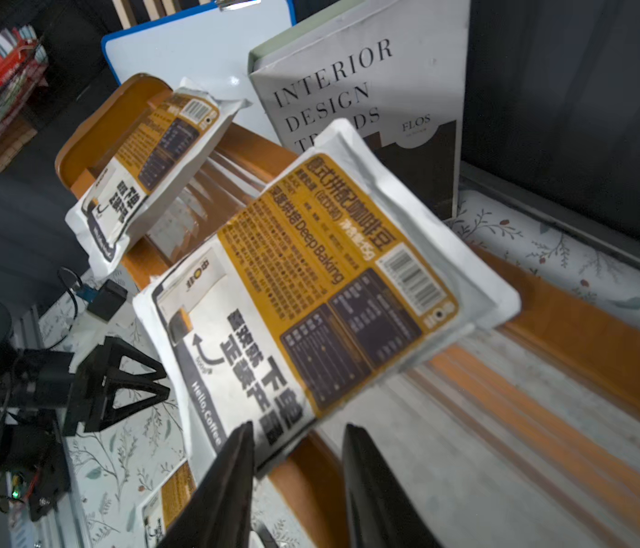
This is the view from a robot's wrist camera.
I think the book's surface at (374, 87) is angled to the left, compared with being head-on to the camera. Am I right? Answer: no
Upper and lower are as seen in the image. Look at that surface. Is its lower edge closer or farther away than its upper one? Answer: farther away
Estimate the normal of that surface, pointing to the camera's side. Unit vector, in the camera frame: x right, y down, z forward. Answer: [0.09, 0.84, -0.54]
